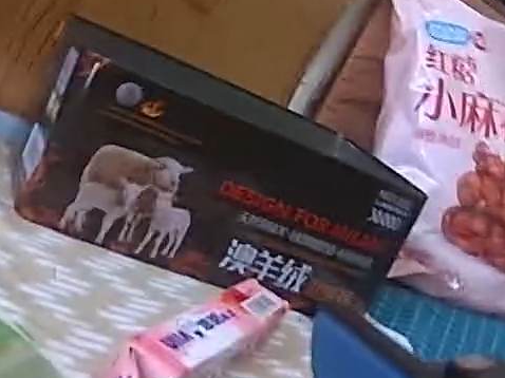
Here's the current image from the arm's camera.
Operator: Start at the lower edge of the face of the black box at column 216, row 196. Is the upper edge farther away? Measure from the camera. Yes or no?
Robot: no
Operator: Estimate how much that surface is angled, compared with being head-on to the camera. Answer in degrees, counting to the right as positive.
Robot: 17
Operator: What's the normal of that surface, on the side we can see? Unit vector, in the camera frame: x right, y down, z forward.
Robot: (0.32, 0.34, -0.89)
